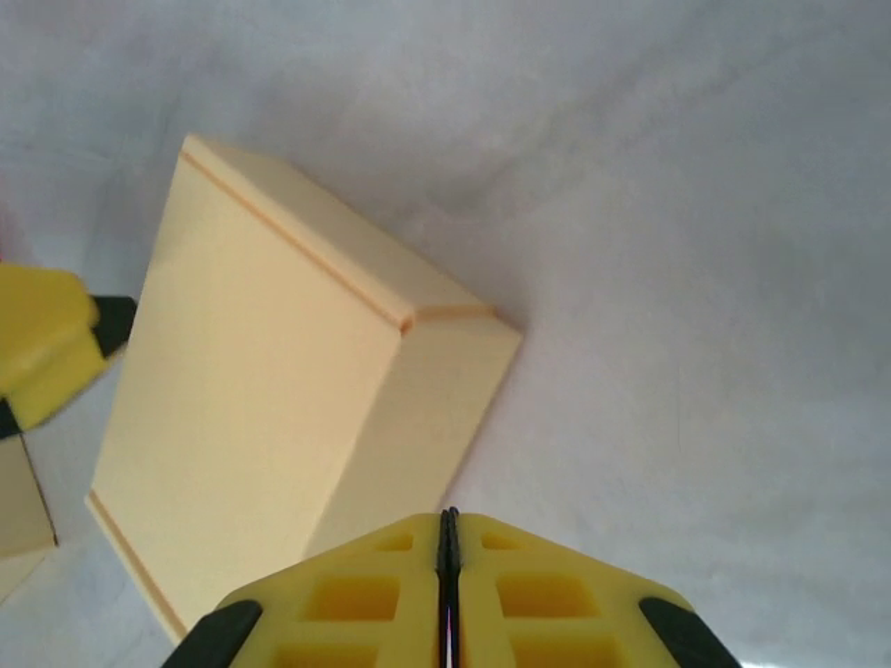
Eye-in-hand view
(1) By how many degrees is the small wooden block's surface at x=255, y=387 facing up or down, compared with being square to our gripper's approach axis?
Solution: 22° up.
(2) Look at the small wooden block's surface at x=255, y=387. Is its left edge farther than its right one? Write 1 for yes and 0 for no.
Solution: 1
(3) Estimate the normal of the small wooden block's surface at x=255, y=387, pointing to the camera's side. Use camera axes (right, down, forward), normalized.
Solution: (-0.55, 0.06, -0.83)
